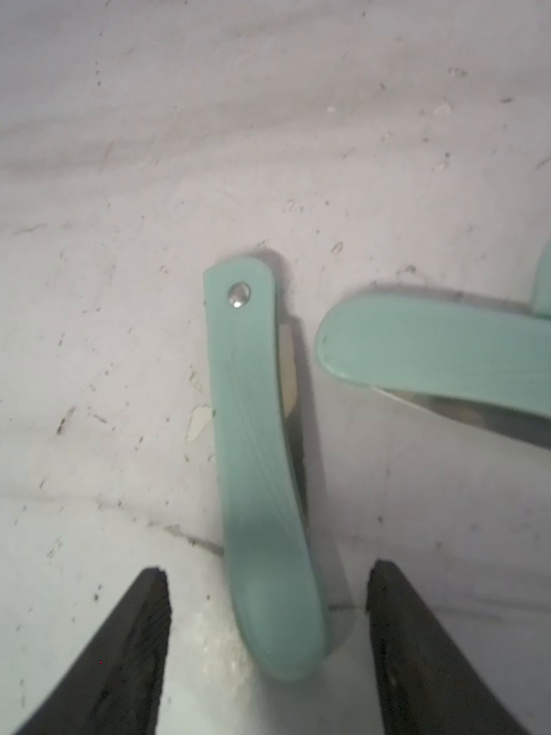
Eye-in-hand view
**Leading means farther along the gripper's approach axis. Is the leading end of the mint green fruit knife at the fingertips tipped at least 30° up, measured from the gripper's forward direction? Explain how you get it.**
Ends: upper (231,259); lower (283,682)
Axis, lower to upper (right, down, forward): (-0.15, -0.95, 0.26)
Fingers: (-0.02, -0.48, 0.88)
Result: yes

